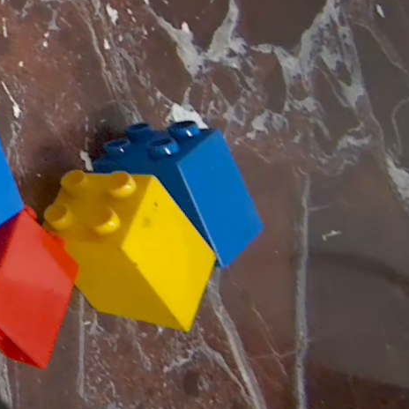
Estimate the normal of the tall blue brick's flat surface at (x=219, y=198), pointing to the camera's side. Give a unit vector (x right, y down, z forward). (0.88, -0.03, -0.48)
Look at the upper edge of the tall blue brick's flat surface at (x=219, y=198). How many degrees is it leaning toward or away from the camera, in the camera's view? 4° away
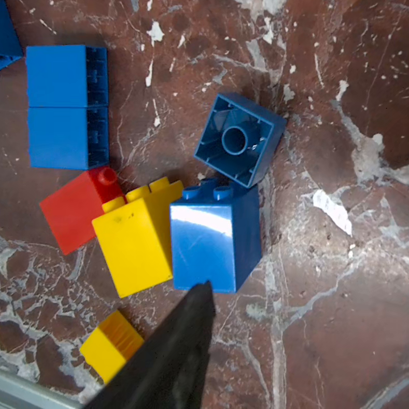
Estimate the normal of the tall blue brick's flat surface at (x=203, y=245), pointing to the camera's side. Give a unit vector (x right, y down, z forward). (-0.48, 0.28, -0.83)
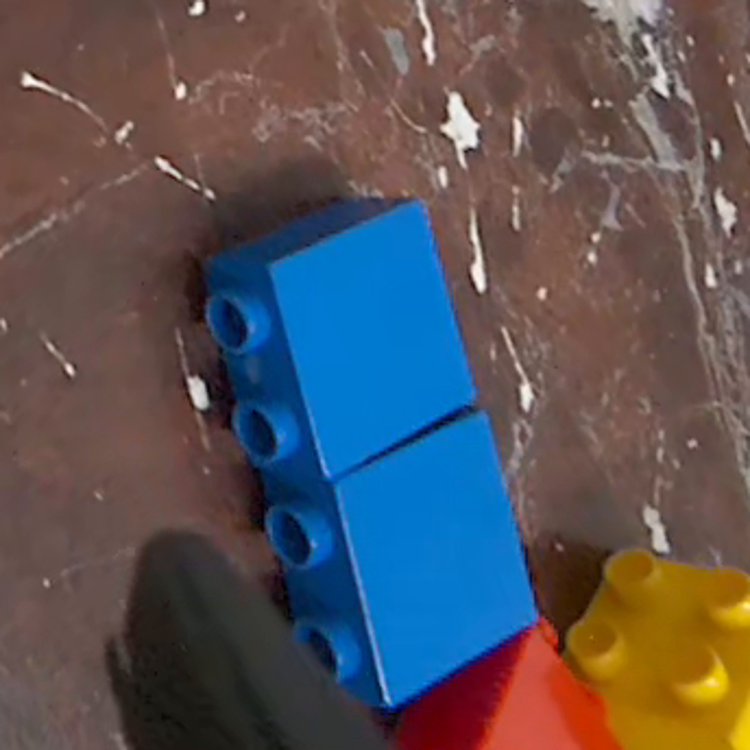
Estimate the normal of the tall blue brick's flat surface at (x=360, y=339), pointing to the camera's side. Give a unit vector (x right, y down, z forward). (0.76, 0.03, -0.65)
